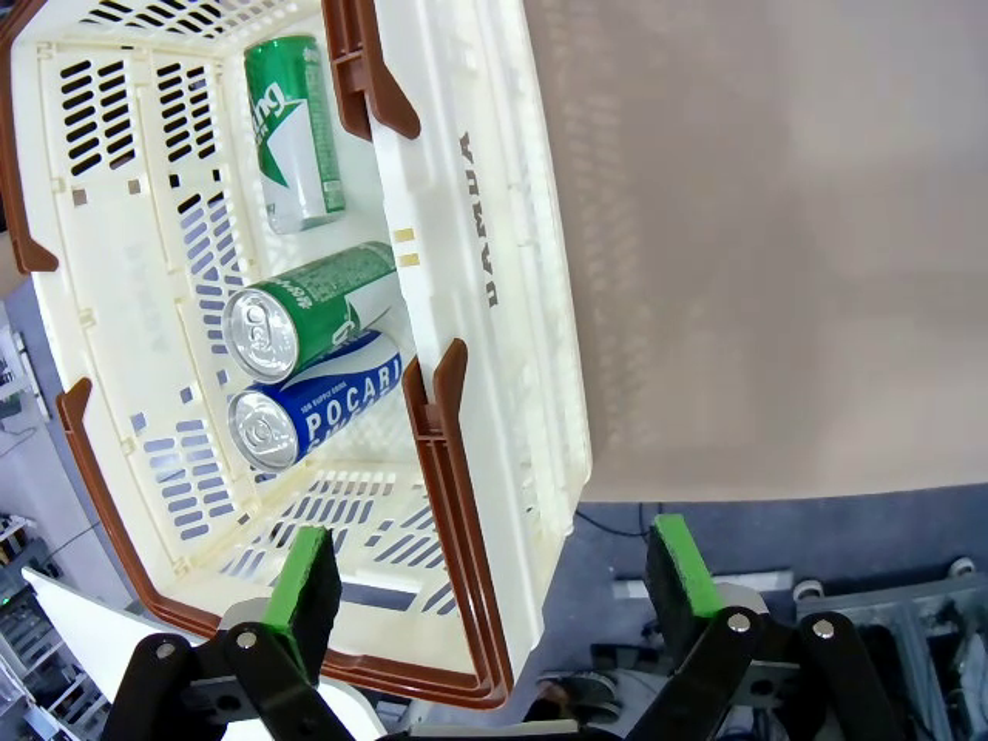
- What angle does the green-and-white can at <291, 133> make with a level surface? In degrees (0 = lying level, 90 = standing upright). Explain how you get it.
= Ends: upper <276, 38>; lower <309, 228>
Axis, lower to upper (right, down, forward): x=-0.14, y=-0.92, z=-0.36
Up: x=-0.31, y=0.35, z=-0.88
Result: 2 deg
